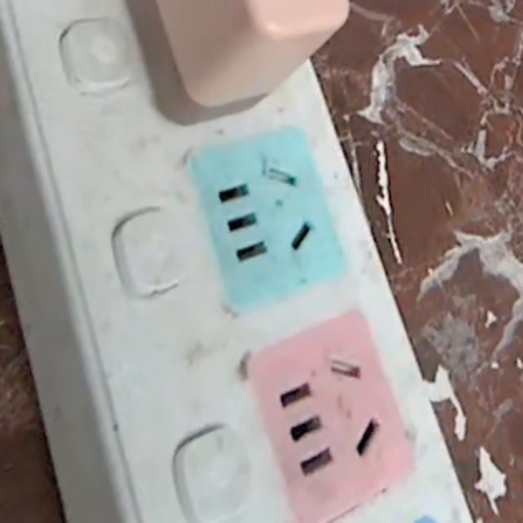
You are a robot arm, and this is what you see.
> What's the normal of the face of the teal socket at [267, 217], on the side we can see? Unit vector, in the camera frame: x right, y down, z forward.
[0.51, -0.28, -0.82]
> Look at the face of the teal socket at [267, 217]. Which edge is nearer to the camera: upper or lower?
lower
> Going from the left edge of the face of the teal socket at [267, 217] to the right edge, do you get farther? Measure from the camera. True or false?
true
